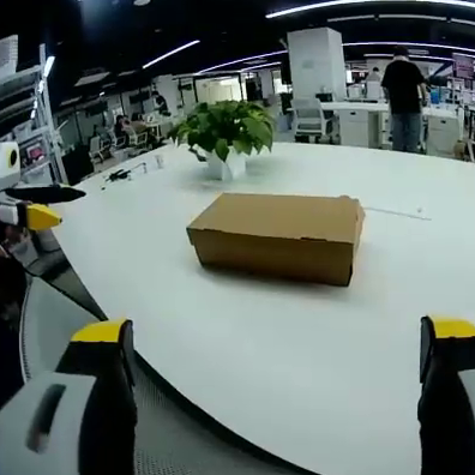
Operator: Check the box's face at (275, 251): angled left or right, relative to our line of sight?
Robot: left
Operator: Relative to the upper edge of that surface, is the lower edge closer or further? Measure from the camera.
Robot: further
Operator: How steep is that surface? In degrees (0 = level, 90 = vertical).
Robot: 90 degrees
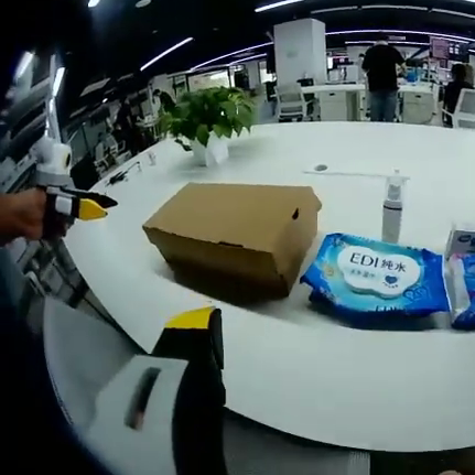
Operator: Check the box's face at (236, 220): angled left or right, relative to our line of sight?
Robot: left
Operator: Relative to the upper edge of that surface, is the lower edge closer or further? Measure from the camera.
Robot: closer
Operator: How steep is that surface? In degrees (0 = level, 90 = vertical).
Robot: 1 degree
